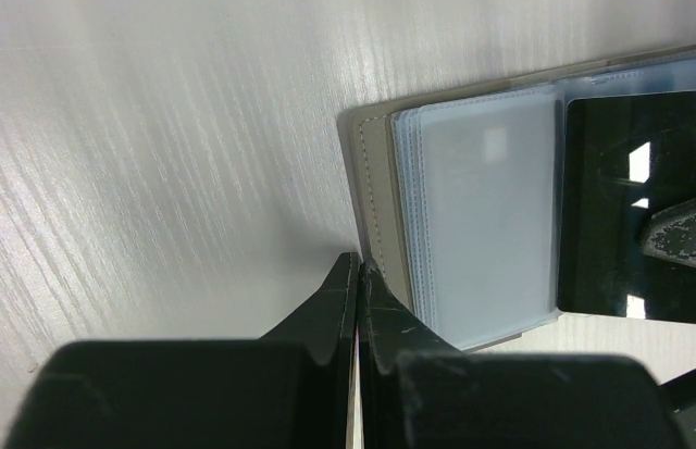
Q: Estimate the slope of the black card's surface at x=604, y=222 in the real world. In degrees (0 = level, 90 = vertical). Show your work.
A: Normal (right, down, forward): x=-0.50, y=0.34, z=-0.79
Up: x=0.28, y=0.29, z=-0.91
Result: 47 degrees.
